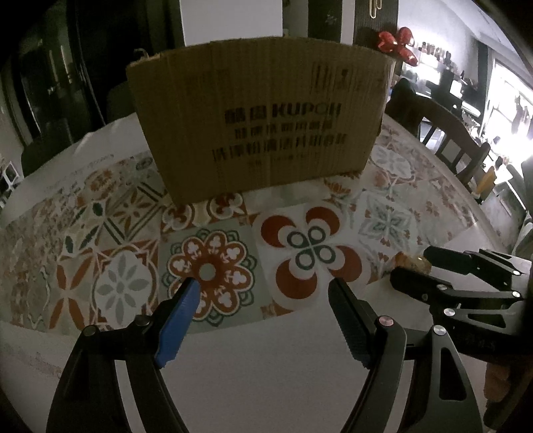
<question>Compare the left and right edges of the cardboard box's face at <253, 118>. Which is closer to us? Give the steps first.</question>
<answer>Normal (right, down, forward): (0.26, 0.76, -0.59)
Result: Left</answer>
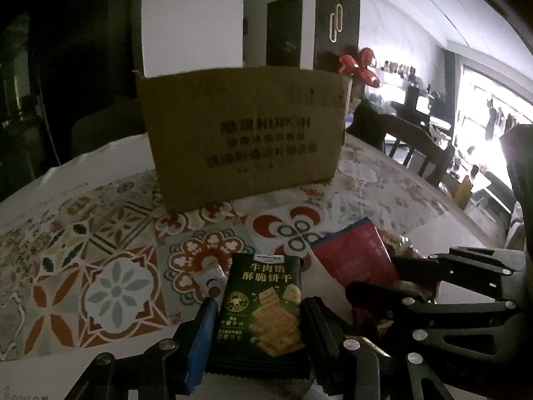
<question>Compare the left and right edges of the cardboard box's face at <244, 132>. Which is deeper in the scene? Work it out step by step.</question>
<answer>Normal (right, down, forward): (0.42, 0.54, -0.73)
Result: Right</answer>
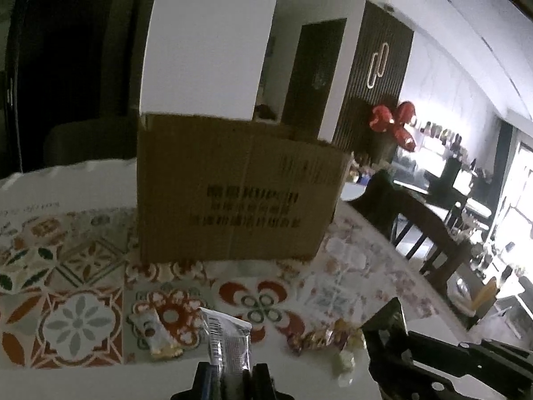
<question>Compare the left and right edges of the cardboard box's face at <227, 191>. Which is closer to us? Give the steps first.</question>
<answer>Normal (right, down, forward): (0.34, 0.44, -0.83)
Result: Left</answer>
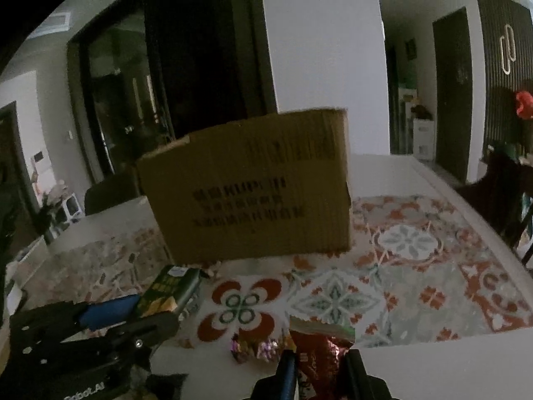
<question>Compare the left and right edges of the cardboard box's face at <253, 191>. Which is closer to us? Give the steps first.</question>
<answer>Normal (right, down, forward): (-0.20, 0.41, -0.89)
Result: Right</answer>
